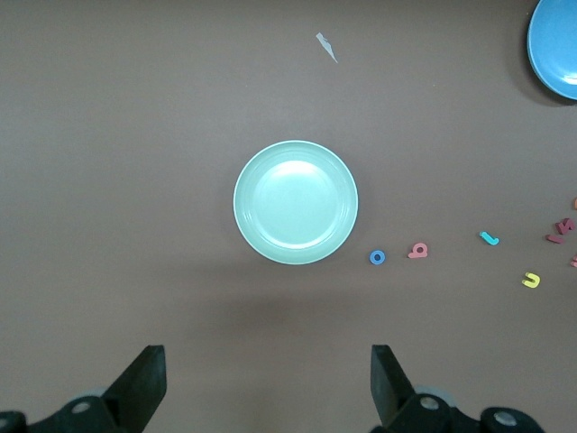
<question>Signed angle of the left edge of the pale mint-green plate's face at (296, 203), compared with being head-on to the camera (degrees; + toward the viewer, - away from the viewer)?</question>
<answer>3</answer>
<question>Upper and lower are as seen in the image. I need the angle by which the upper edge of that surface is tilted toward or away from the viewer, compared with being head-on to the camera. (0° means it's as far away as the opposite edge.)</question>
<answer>4° toward the viewer</answer>
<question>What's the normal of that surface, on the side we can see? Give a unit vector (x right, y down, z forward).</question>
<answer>x=0.03, y=0.11, z=-0.99</answer>
